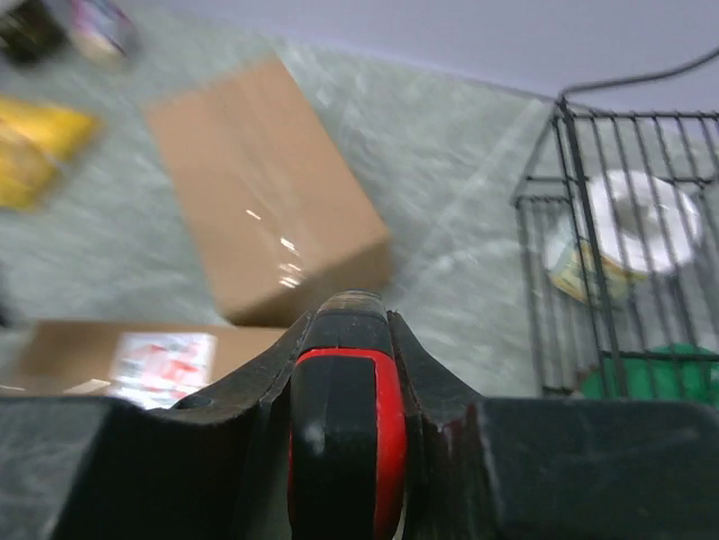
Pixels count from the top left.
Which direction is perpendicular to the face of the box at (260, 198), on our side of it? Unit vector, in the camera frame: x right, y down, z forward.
x=-0.09, y=-0.41, z=-0.91
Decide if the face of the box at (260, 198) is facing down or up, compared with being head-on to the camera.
up
